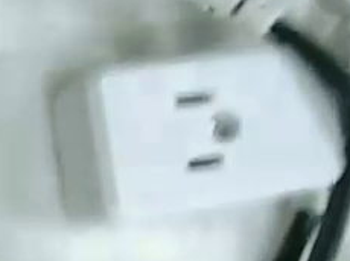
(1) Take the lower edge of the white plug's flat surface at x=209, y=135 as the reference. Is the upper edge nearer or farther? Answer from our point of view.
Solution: farther
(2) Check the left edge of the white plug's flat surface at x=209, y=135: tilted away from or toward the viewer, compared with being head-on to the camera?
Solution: toward the viewer
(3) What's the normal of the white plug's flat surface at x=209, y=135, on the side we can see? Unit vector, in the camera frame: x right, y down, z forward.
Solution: (0.48, -0.21, -0.85)
